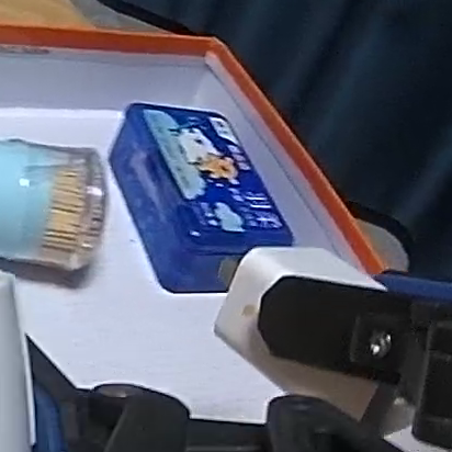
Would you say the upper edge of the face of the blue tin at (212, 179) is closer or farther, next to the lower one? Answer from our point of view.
farther
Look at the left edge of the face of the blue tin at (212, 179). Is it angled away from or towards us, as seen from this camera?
towards us
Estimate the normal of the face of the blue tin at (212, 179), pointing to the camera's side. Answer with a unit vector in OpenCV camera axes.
[0.43, -0.69, -0.58]
